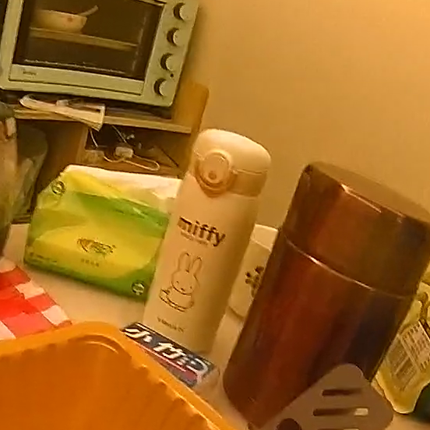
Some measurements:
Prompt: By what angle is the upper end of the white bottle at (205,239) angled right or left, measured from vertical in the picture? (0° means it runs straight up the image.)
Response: Right by 16 degrees

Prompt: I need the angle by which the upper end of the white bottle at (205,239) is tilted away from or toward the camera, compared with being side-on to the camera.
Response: Toward the camera by 19 degrees

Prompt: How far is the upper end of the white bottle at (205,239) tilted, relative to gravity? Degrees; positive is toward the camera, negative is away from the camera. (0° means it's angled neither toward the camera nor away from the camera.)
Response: 0

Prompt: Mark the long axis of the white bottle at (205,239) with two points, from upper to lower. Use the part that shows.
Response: (235,133) and (174,345)

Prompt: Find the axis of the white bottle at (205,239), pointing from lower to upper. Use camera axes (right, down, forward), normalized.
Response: (0.28, -0.92, -0.27)

